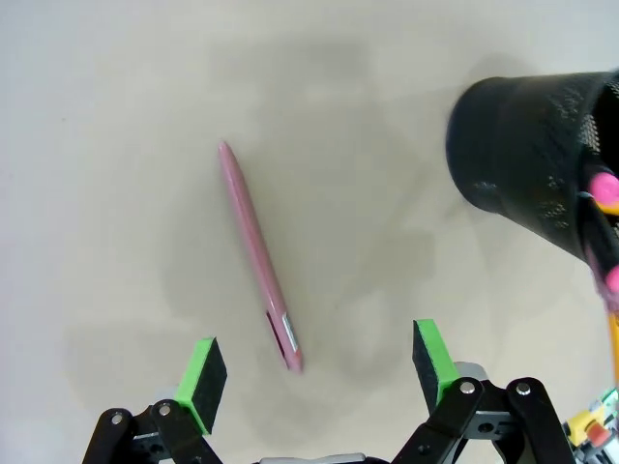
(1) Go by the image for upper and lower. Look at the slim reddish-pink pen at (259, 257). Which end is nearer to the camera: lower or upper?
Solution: upper
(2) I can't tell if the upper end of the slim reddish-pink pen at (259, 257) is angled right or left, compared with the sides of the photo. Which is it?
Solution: left
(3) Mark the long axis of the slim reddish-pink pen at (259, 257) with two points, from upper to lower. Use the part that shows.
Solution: (224, 141) and (297, 372)
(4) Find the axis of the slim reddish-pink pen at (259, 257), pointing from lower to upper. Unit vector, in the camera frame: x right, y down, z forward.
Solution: x=-0.24, y=-0.92, z=-0.30
